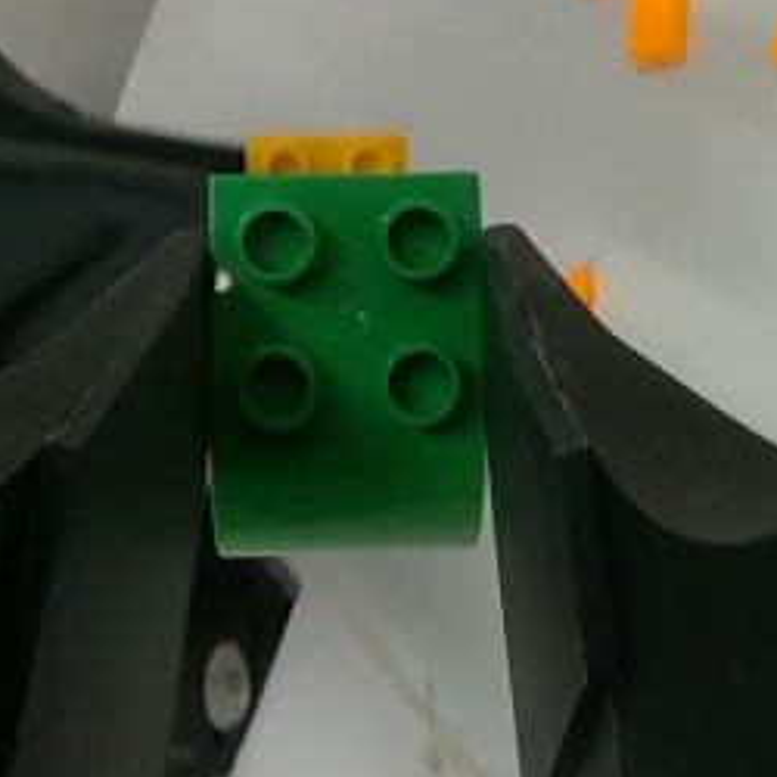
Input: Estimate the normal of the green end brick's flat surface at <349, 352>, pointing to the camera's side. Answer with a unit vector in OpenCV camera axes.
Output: [0.01, 0.09, -1.00]
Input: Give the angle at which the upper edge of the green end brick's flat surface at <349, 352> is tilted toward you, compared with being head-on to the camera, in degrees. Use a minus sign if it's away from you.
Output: 4
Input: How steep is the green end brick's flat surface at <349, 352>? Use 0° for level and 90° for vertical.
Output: 56 degrees
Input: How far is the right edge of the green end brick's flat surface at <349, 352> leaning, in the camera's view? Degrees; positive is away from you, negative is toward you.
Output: -1
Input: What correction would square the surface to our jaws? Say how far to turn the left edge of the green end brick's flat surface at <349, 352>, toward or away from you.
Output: Turn it away from me by 1 degree
